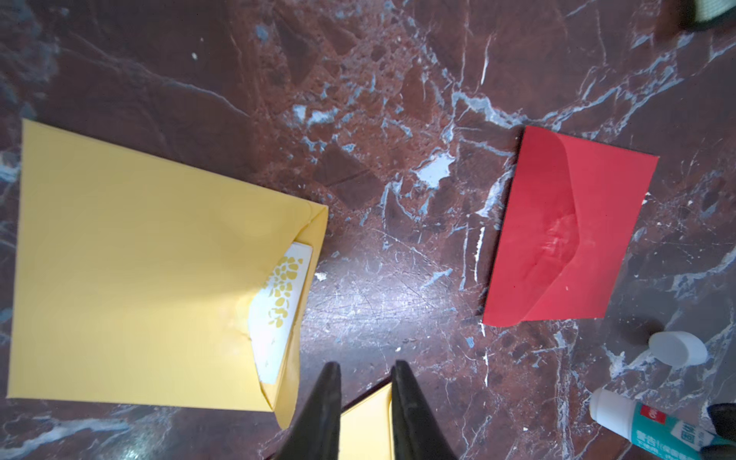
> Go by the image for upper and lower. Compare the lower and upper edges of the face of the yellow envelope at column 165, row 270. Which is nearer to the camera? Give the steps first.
Normal (right, down, forward): [0.19, 0.24, -0.95]
Result: upper
